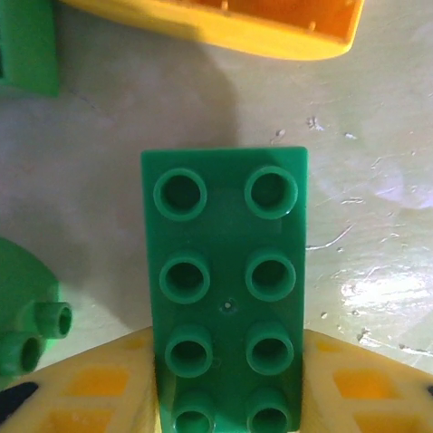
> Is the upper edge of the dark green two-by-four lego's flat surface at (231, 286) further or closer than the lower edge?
closer
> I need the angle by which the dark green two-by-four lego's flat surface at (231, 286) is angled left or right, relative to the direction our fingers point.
right by 1°
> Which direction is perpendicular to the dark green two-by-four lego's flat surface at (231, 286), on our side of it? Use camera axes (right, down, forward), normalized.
(-0.02, 0.21, -0.98)
